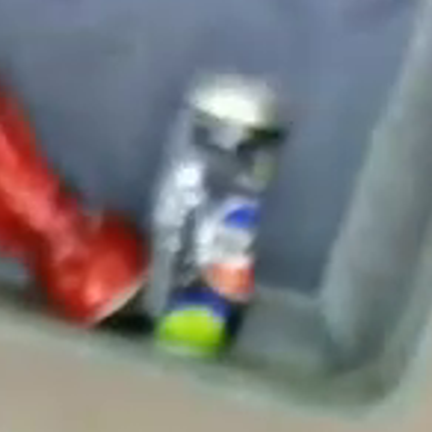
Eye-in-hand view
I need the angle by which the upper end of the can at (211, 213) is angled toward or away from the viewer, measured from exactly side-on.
7° toward the viewer
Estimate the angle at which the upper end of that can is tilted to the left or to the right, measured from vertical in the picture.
12° to the right
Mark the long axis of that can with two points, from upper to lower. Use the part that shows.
(240, 75) and (183, 352)
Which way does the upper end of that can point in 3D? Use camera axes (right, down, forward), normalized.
x=0.20, y=-0.97, z=-0.11
